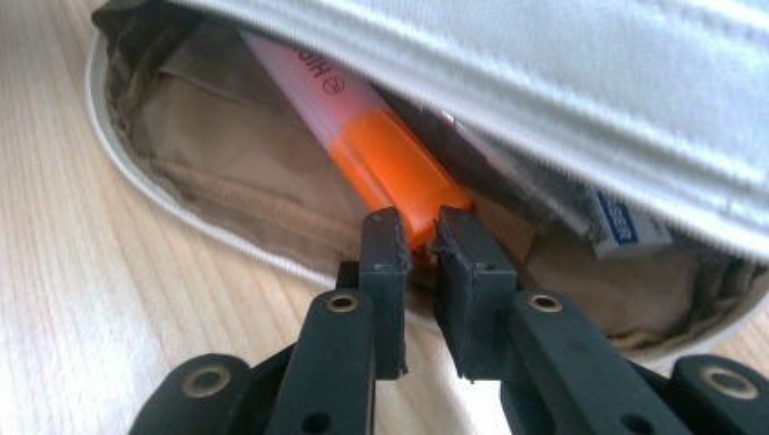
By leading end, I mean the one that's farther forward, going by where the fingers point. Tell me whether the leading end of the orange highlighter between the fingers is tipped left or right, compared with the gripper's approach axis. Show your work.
Ends: left (249, 25); right (451, 225)
Axis, right to left (right, down, forward): (-0.66, -0.70, 0.28)
Fingers: (-0.01, -0.31, 0.95)
Result: left
